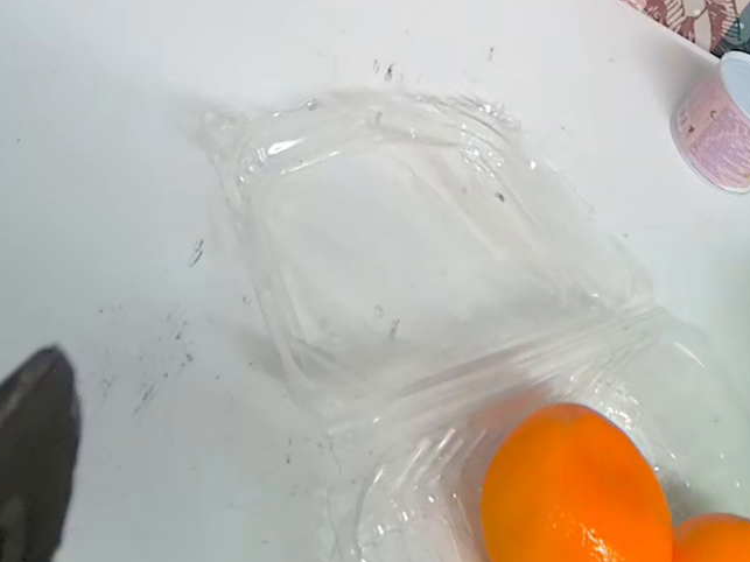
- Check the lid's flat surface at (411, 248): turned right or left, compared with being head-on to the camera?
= right
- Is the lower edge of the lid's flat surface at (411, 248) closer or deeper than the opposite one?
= closer
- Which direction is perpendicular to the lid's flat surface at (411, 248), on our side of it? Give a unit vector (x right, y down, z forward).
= [0.37, -0.46, -0.81]
